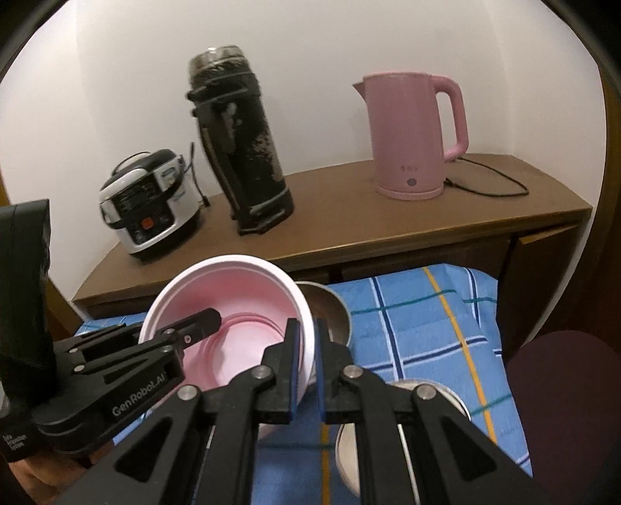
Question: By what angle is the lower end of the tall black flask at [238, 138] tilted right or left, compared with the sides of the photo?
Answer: 18° right

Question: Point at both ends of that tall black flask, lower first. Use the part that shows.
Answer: [270, 230] and [209, 48]

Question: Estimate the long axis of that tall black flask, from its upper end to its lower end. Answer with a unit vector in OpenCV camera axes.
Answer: x=0.22, y=0.80, z=0.56

